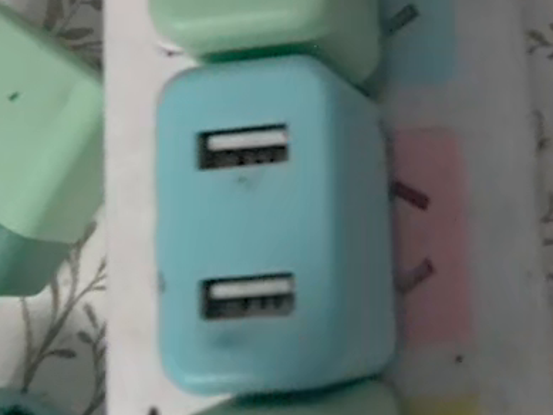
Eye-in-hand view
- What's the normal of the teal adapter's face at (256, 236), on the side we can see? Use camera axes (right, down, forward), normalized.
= (-0.29, -0.07, -0.96)
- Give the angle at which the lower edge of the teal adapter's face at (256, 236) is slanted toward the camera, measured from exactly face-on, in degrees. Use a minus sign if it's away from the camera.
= 3
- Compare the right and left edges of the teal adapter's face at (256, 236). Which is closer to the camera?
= right
